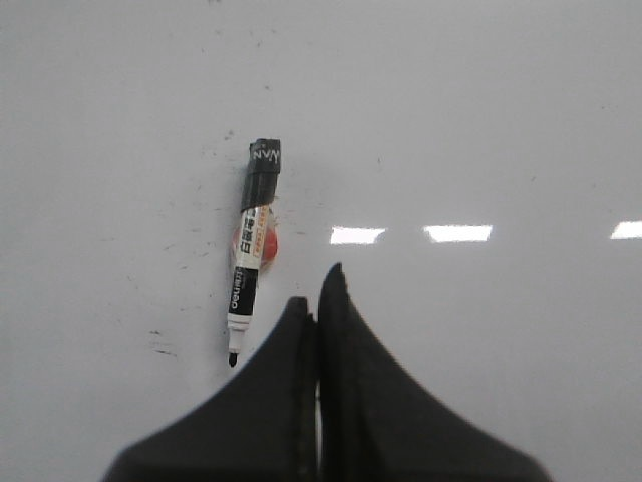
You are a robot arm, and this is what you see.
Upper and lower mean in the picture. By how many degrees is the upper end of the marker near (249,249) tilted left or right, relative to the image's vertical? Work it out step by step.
Ends: upper (267,137); lower (231,365)
Result: right by 9 deg
